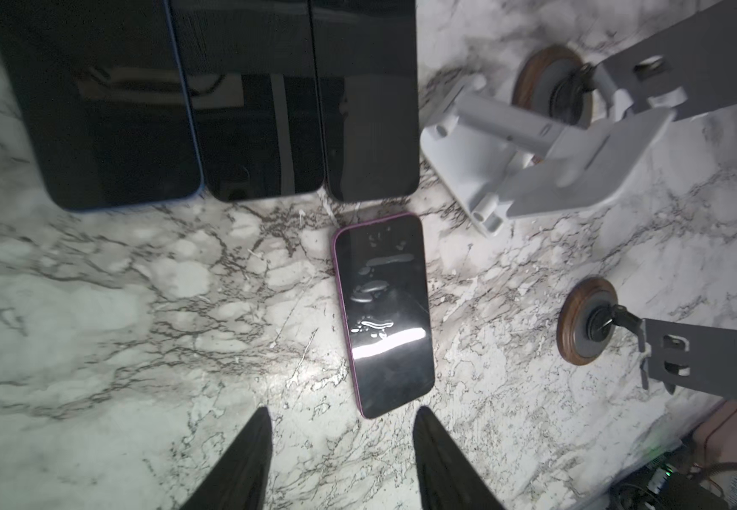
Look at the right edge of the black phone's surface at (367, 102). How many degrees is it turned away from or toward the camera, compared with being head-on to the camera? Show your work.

Normal (right, down, forward): (0.43, 0.17, -0.89)
Result: Away from the camera by 26 degrees.

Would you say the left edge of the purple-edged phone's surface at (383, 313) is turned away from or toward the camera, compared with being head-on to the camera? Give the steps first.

Normal (right, down, forward): (0.43, 0.17, -0.88)
Result: Toward the camera.

